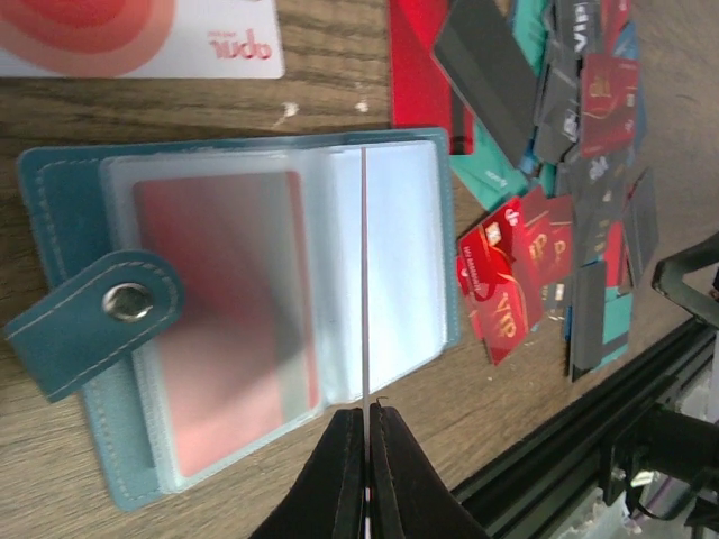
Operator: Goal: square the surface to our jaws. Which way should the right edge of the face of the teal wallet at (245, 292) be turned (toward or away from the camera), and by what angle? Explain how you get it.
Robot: Normal (right, down, forward): (0.67, 0.13, -0.73)
Line between the fingertips: (1.00, -0.01, -0.02)
Result: turn it 43 degrees toward the camera
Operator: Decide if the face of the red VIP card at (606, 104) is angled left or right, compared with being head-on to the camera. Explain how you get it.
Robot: Normal (right, down, forward): (0.63, 0.16, -0.76)
Result: right
